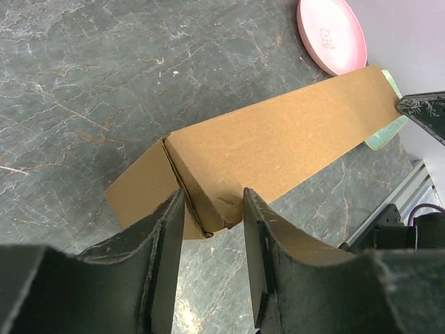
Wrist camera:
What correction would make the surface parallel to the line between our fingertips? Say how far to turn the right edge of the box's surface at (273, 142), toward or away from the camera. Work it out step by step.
Normal (right, down, forward): (0.47, -0.31, -0.83)
Line between the fingertips: (1.00, -0.01, 0.02)
Result: turn it 27° toward the camera
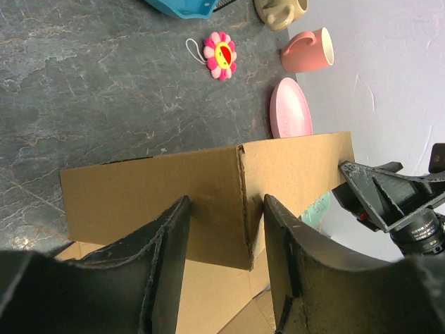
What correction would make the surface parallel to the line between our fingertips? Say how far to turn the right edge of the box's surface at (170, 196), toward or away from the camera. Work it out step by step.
Normal (right, down, forward): (-0.57, 0.10, -0.82)
Line between the fingertips: (1.00, -0.01, -0.03)
Result: turn it 33° away from the camera
